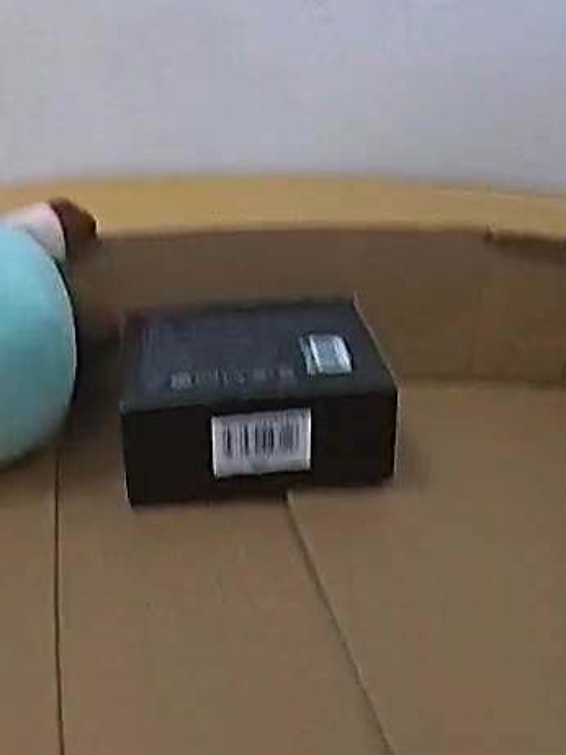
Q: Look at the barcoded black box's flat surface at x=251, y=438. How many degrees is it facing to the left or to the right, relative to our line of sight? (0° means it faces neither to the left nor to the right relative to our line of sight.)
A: To the right by 7°.
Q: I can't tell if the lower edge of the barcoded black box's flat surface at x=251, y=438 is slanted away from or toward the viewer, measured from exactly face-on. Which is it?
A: Away from the viewer.
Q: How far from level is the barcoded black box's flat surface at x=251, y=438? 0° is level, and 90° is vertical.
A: 86°.
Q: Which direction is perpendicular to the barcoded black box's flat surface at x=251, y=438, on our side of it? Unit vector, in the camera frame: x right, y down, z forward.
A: (0.14, 0.37, -0.92)
